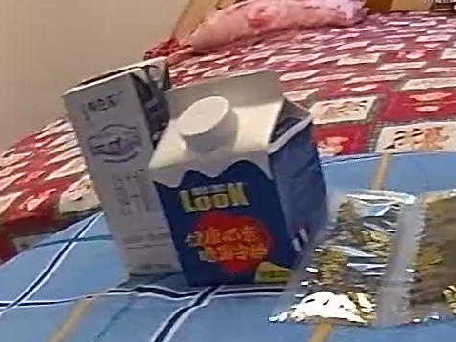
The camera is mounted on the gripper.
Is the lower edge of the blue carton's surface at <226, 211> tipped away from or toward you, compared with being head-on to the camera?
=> away
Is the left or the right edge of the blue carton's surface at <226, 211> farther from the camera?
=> left
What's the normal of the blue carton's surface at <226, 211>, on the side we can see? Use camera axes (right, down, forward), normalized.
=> x=-0.39, y=0.33, z=-0.86
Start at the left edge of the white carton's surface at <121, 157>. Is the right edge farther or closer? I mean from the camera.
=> closer
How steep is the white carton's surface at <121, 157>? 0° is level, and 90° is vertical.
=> 89°
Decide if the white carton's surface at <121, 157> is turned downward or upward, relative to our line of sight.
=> down
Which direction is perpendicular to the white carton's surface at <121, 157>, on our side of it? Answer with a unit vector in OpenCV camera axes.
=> x=-0.41, y=0.36, z=-0.84
